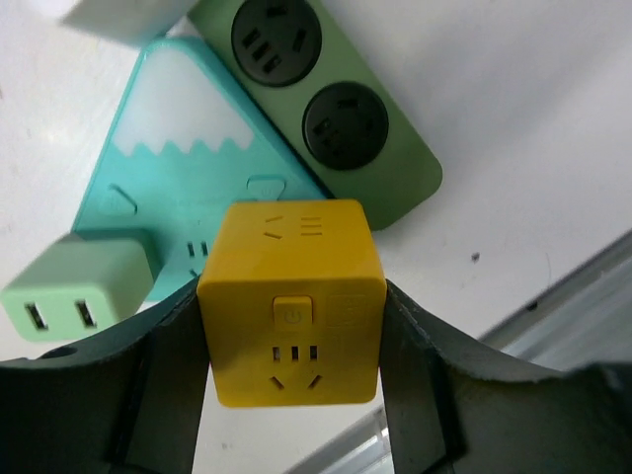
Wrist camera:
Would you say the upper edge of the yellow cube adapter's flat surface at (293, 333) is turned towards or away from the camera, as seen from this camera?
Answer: Towards
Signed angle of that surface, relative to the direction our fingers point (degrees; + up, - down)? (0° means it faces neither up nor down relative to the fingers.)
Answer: 25
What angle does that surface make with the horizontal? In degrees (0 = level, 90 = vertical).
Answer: 8 degrees
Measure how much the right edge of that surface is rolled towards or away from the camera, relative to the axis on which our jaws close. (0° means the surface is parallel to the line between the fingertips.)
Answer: 2 degrees away
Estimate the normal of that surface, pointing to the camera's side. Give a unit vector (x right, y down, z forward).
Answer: [0.02, 0.43, -0.90]
